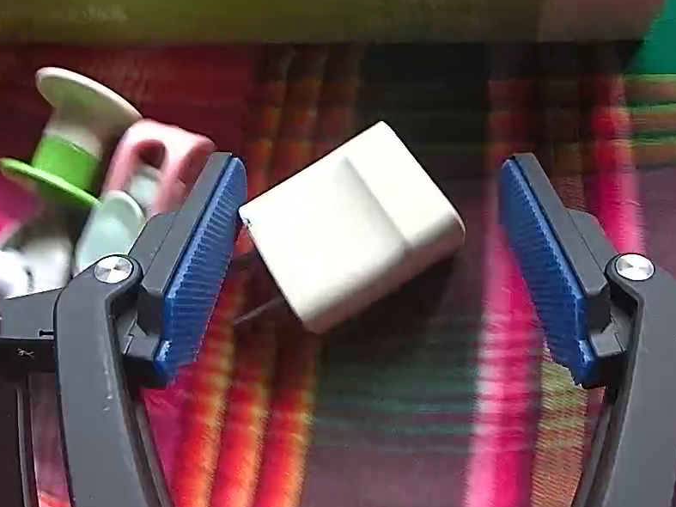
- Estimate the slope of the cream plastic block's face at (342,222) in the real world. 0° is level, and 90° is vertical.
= 4 deg
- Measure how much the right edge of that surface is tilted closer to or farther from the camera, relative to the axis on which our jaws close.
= 7 deg closer
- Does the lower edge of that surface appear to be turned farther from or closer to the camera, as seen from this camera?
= closer
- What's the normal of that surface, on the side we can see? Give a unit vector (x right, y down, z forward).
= x=-0.16, y=-0.18, z=-0.97
